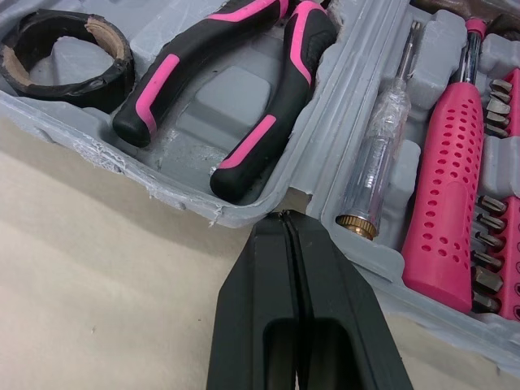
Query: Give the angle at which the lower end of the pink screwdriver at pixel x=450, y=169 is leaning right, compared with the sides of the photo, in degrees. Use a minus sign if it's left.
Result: -9
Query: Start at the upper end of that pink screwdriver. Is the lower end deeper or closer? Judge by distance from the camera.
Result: closer
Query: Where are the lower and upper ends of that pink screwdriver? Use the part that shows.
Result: x=430, y=303 and x=472, y=19
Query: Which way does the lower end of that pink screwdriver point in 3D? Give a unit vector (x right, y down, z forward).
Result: x=-0.38, y=0.83, z=-0.42
